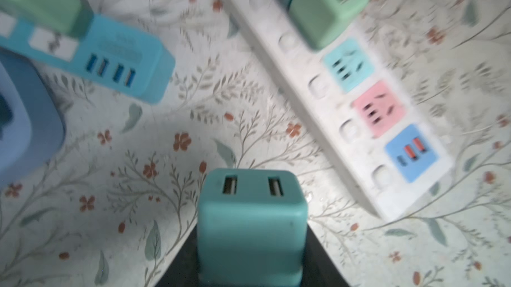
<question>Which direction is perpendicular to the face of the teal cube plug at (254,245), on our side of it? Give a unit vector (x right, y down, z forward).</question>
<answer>(0.01, 0.28, -0.96)</answer>
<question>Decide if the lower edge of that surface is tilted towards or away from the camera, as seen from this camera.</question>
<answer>away from the camera</answer>
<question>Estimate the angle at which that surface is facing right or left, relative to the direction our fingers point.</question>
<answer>2 deg left</answer>
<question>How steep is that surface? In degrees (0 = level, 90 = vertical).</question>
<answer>16 deg</answer>
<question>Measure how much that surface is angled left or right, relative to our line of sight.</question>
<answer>1 deg left</answer>
